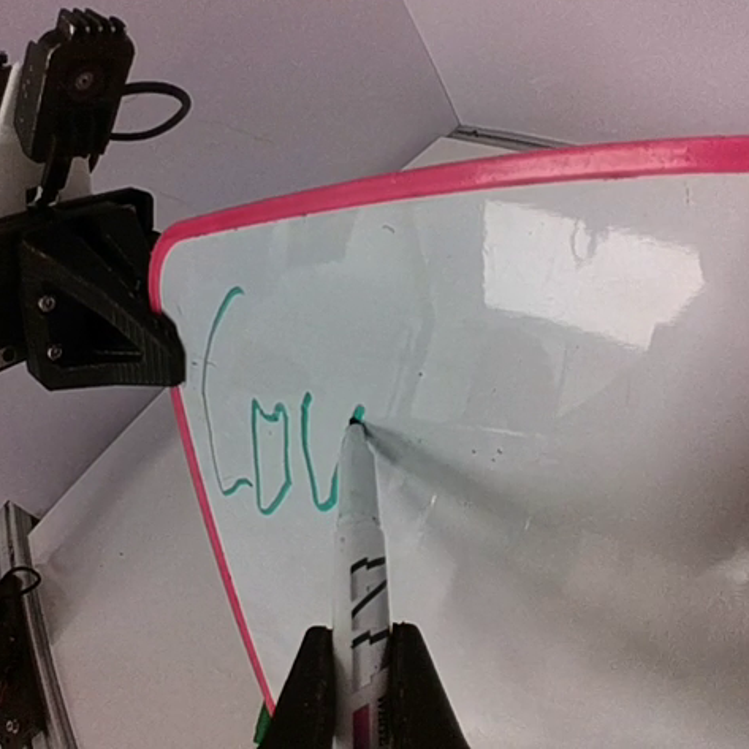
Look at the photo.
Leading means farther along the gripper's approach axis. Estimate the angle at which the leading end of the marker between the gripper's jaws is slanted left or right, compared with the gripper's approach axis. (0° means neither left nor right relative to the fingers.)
Left by 1°
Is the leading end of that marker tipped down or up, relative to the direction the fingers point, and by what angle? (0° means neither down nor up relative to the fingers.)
Up by 7°
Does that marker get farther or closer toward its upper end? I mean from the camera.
Farther
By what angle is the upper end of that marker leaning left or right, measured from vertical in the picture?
Left by 1°
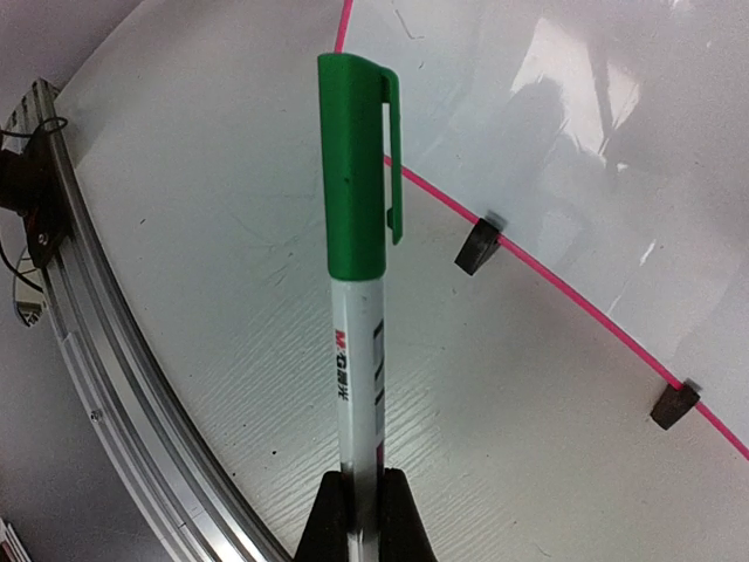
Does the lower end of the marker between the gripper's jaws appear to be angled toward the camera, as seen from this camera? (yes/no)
No
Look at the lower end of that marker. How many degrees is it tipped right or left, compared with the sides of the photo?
Right by 1°
